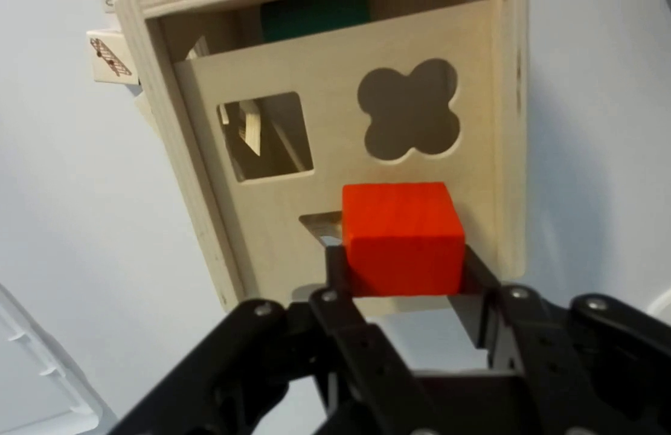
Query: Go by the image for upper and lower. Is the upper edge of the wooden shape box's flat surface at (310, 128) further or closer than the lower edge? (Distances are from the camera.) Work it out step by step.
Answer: Normal (right, down, forward): [-0.08, 0.43, -0.90]
Result: closer
